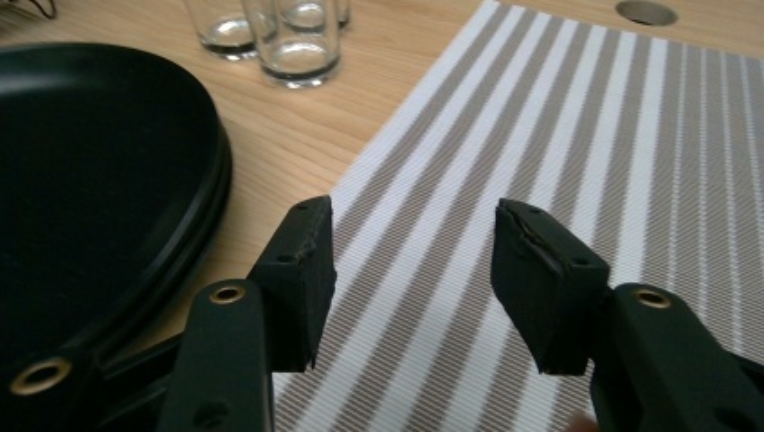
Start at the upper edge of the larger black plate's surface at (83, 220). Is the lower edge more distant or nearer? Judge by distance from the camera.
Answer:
nearer
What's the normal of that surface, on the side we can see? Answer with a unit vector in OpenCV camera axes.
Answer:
[-0.02, -0.59, -0.81]
